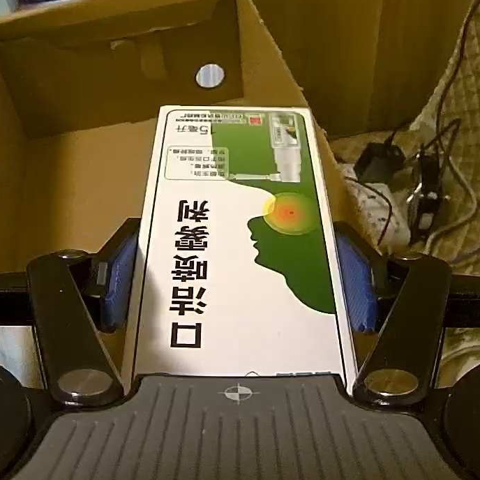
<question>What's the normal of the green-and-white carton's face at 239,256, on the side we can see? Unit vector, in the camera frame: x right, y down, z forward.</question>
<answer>[0.05, -0.62, -0.79]</answer>
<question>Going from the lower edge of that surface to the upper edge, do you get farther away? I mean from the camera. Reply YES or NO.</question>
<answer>YES</answer>
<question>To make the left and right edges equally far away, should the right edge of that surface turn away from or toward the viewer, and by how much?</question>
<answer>Turn it toward the viewer by 4°</answer>
